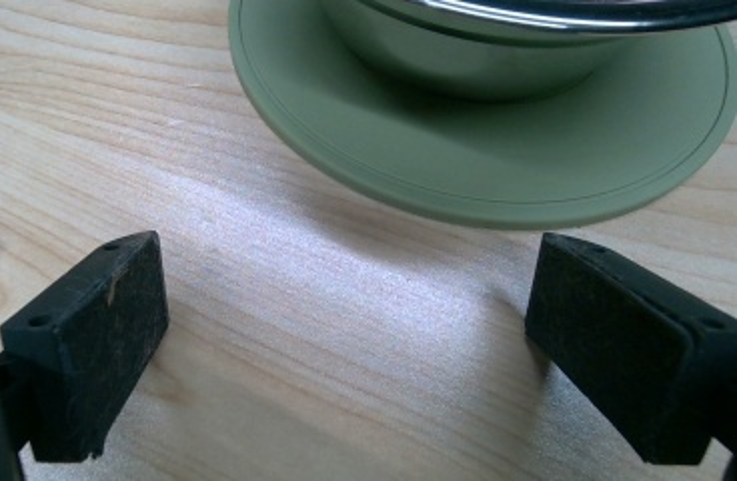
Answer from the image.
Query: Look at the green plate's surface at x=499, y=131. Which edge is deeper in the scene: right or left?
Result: right
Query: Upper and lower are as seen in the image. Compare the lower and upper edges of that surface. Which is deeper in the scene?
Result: upper
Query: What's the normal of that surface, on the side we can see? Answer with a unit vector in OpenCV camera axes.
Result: [0.12, -0.44, -0.89]
